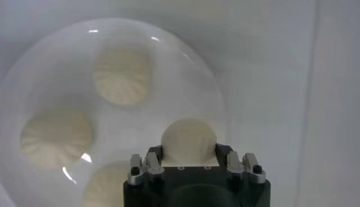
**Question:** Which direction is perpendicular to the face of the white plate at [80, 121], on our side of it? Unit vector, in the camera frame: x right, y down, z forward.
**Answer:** [0.28, 0.07, -0.96]

